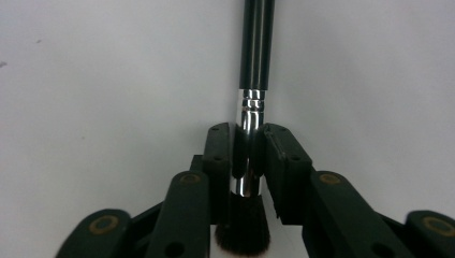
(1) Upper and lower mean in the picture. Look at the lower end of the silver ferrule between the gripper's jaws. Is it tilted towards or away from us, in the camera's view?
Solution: away
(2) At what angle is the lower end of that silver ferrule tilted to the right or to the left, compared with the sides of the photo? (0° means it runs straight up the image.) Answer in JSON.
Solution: {"direction": "left", "degrees": 4}
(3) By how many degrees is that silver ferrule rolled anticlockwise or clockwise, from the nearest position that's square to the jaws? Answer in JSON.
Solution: {"direction": "clockwise", "degrees": 3}
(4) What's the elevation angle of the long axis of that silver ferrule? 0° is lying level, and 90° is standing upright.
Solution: 2 degrees
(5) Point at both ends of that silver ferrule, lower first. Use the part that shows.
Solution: (x=243, y=196) and (x=250, y=90)
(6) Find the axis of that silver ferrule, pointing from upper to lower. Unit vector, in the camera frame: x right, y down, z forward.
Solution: (-0.05, 0.98, 0.17)
